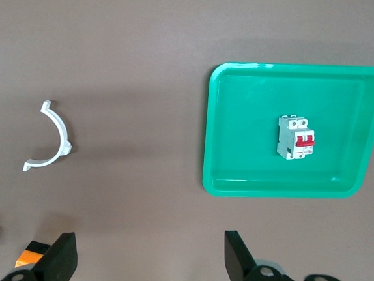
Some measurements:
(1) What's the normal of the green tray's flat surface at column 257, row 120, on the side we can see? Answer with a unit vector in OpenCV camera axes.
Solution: [0.09, 0.27, -0.96]
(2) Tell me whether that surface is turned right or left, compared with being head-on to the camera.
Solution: right
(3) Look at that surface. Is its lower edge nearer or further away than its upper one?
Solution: further away
